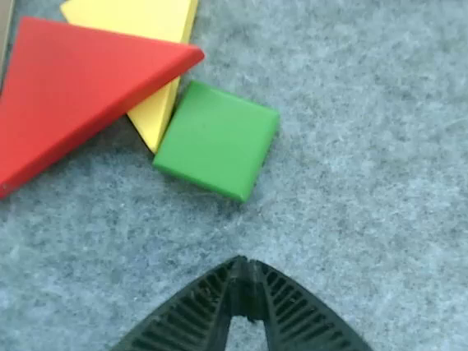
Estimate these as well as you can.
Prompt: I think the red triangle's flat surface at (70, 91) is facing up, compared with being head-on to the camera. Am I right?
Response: Yep.

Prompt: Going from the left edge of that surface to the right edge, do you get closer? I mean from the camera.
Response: Yep.

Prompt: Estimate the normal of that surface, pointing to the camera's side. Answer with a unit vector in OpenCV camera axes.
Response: x=-0.17, y=-0.16, z=-0.97

